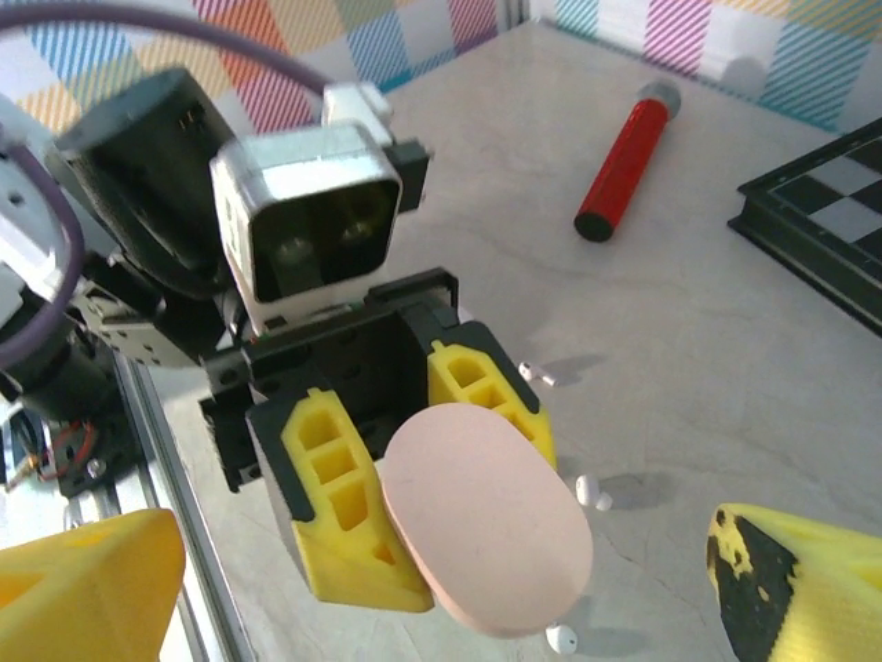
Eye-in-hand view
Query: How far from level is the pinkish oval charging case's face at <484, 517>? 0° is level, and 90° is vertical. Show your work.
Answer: Normal (right, down, forward): (0.08, -0.56, -0.82)
Up: (-0.18, -0.61, -0.77)
Result: 15°
